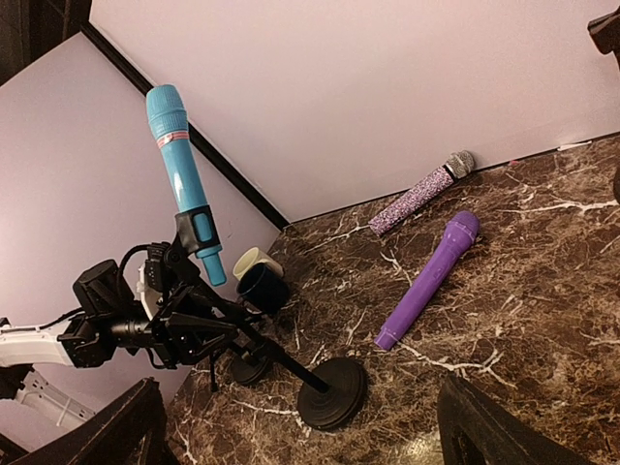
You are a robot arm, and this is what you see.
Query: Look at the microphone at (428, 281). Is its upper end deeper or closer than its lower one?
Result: Deeper.
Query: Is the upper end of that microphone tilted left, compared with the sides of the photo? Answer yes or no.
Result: No.
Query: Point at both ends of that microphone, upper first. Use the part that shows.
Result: (471, 213) and (380, 346)
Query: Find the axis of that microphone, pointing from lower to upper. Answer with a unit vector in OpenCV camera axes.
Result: x=0.62, y=-0.78, z=0.12
